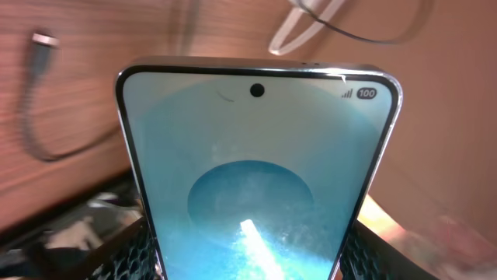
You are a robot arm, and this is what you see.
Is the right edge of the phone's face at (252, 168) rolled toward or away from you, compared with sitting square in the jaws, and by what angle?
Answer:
Toward by 1°
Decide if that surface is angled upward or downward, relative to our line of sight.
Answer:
Down
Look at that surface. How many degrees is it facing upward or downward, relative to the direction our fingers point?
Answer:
Down by 4°
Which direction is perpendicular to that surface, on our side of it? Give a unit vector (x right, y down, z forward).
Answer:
x=-0.02, y=0.49, z=-0.87
